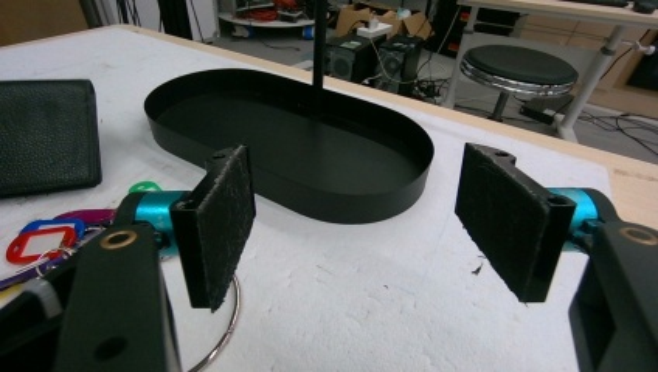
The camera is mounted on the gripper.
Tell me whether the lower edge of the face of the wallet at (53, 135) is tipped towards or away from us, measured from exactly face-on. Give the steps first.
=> Normal (right, down, forward): [0.33, -0.35, -0.88]
Result: Towards.
